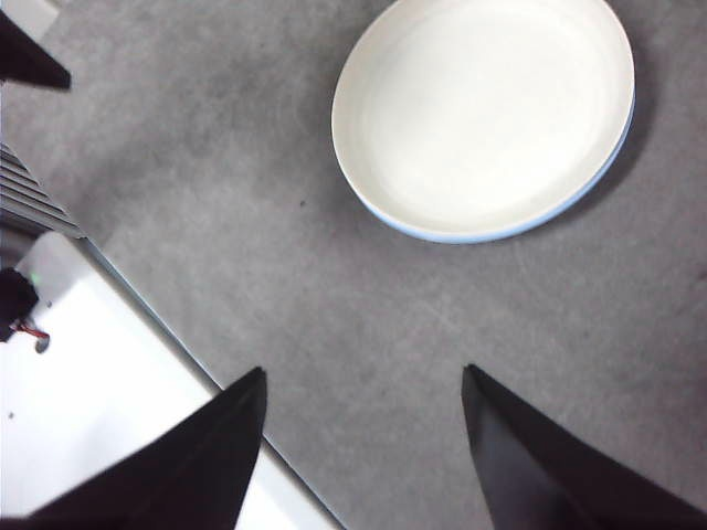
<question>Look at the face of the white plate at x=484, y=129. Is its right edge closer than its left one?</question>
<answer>Yes</answer>
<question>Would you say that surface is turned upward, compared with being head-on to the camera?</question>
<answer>Yes</answer>
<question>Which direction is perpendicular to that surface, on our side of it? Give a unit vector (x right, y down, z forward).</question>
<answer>x=-0.39, y=-0.29, z=-0.87</answer>
